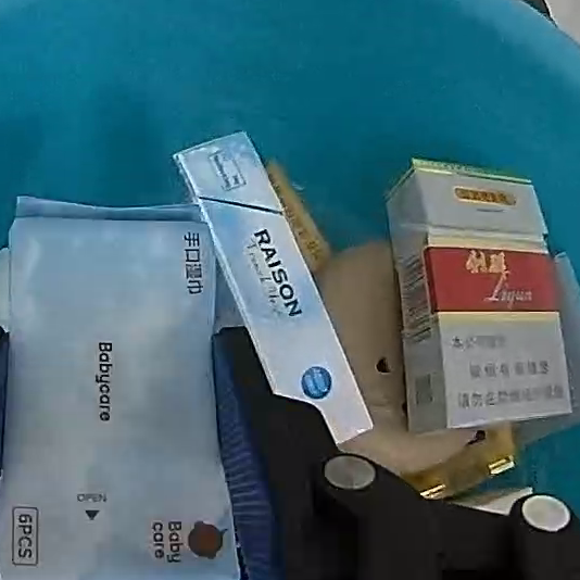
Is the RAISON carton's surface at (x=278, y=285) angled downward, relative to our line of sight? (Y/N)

N

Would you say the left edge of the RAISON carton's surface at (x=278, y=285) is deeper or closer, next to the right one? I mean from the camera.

Closer.

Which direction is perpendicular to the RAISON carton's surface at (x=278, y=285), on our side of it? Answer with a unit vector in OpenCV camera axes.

x=0.33, y=-0.22, z=-0.92

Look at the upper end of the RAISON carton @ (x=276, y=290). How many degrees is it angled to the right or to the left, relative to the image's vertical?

Left by 25 degrees.

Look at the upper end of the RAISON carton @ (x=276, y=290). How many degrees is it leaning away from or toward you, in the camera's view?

Away by 4 degrees.

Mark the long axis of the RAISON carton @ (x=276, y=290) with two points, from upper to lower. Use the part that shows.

(x=203, y=139) and (x=345, y=442)

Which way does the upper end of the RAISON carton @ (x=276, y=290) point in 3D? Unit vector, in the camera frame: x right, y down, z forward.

x=-0.43, y=-0.90, z=0.06

